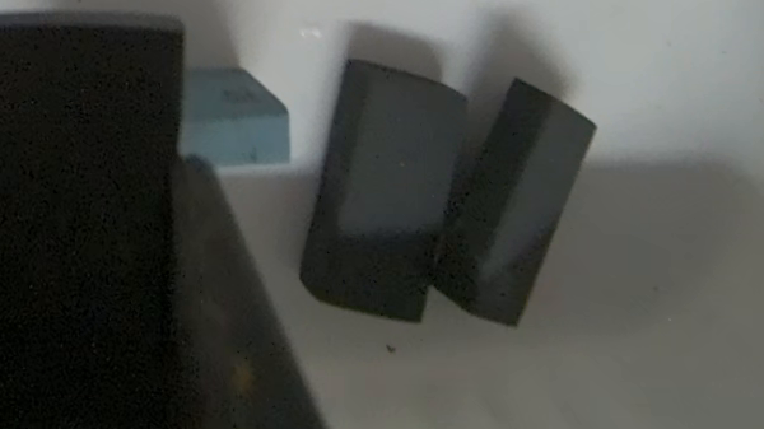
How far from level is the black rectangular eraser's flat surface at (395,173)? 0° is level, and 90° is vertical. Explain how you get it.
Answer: Normal (right, down, forward): x=0.48, y=0.31, z=-0.82
Up: x=0.47, y=0.38, z=-0.80
Result: 4 degrees
